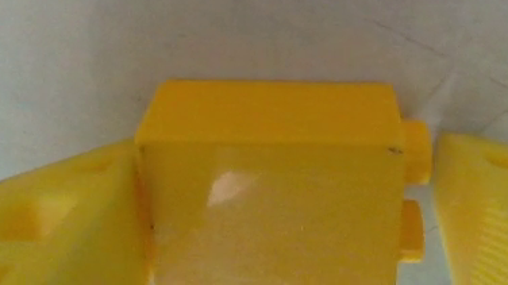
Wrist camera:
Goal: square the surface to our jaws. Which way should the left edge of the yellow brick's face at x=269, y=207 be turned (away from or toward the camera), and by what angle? turn it 2 degrees toward the camera
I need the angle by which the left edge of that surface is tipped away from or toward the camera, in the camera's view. 6 degrees away
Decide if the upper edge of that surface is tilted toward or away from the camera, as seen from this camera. toward
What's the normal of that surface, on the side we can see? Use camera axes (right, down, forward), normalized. (-0.10, 0.58, -0.81)
